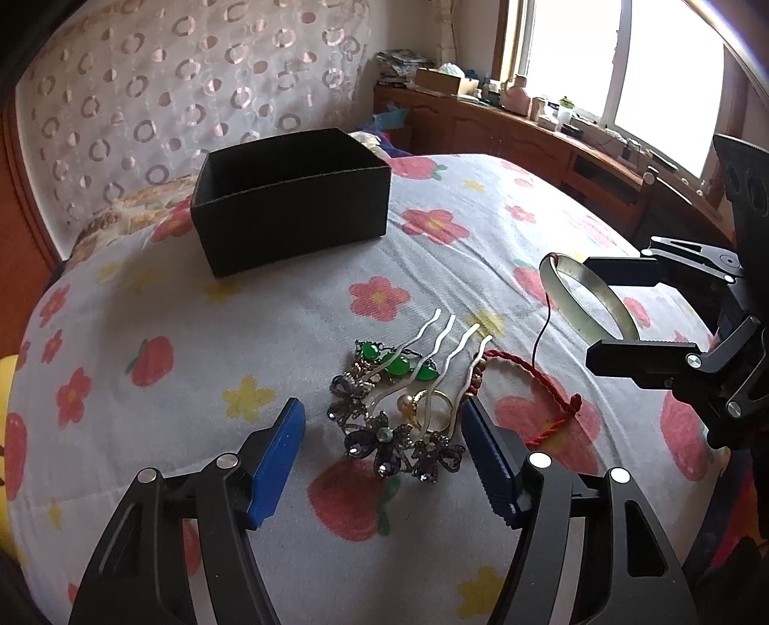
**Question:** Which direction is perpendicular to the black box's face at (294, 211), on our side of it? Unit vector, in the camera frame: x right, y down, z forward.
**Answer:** [0.41, 0.71, -0.57]

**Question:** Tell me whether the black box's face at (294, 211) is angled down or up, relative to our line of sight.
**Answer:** down

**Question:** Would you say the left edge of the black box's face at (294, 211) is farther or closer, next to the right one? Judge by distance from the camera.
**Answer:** closer

